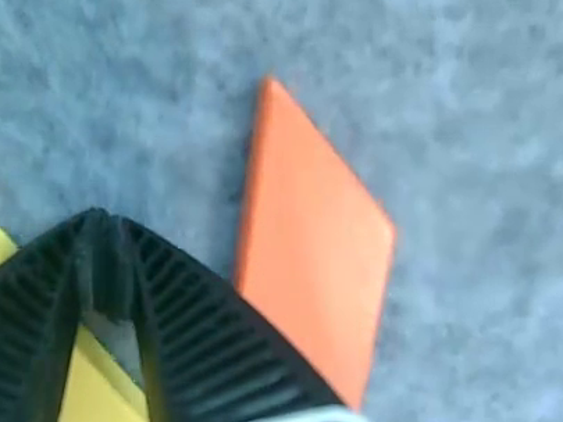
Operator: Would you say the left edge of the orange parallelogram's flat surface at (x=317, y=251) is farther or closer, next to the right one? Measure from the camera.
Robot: Closer.
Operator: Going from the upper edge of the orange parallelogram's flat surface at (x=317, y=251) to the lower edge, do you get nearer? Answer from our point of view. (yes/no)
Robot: No.
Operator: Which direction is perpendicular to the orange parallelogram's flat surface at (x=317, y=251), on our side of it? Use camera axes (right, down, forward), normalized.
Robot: x=0.20, y=0.39, z=-0.90
